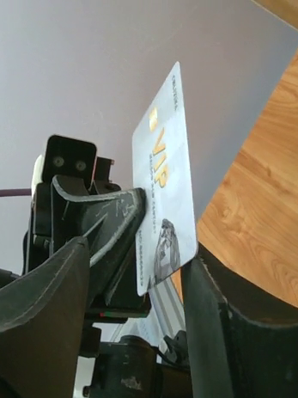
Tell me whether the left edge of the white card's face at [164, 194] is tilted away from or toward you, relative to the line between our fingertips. away from me
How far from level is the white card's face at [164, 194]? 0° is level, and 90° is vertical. 13°
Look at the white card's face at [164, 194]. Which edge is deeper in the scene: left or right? the left edge
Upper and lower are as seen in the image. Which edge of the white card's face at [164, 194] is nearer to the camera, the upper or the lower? the lower edge
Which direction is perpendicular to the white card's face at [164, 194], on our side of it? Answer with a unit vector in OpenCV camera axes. [-0.91, -0.15, -0.40]
